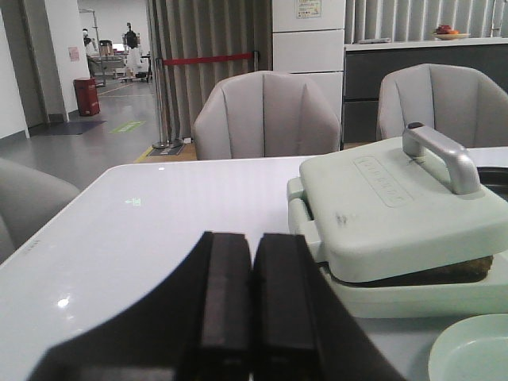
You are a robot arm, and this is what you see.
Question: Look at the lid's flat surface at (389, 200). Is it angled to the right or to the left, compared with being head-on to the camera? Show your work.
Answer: Normal (right, down, forward): [-0.26, -0.88, -0.40]
Result: left

